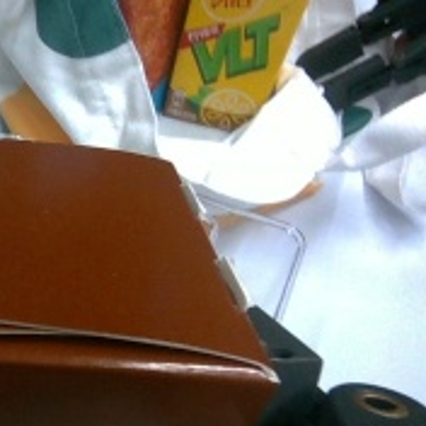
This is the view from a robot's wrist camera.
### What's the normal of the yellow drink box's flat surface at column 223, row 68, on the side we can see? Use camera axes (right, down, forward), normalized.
[-0.19, 0.66, -0.73]

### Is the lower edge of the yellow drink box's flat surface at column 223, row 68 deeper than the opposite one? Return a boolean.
true

